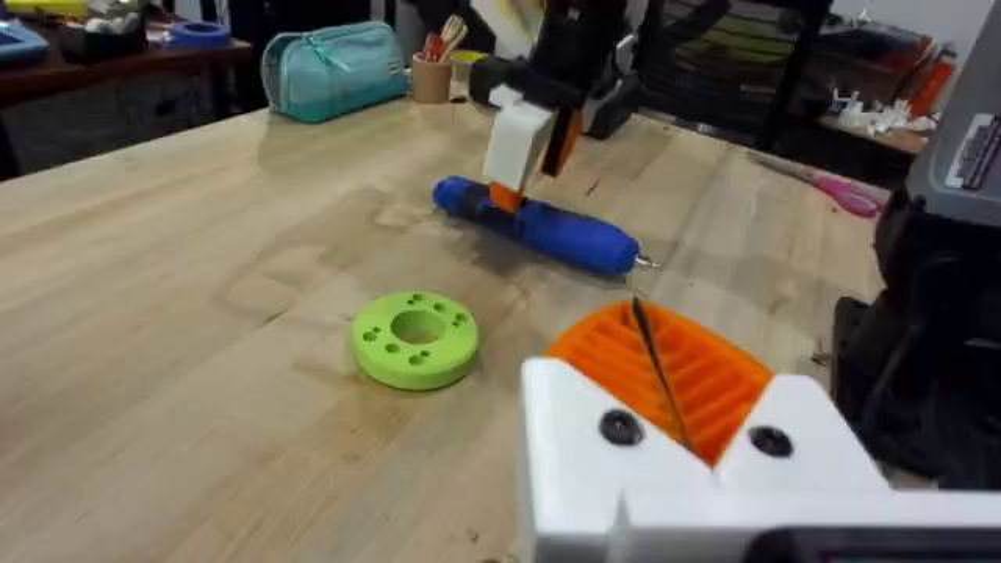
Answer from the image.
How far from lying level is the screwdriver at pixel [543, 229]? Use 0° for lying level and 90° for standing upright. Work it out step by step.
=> Ends: left [432, 191]; right [655, 268]
Axis, right to left (right, down, forward): (-0.88, -0.34, 0.34)
Up: (0.15, -0.81, -0.57)
Result: 2°
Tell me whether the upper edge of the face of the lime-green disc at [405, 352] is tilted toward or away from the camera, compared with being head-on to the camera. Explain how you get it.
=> Normal (right, down, forward): (0.14, -0.81, -0.57)
Result: Away
